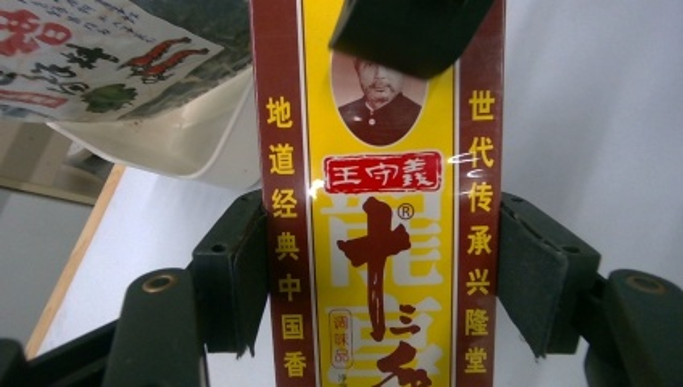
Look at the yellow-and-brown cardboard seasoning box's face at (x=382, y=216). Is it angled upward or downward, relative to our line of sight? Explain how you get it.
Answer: Normal (right, down, forward): [-0.03, 0.16, -0.99]
Result: down
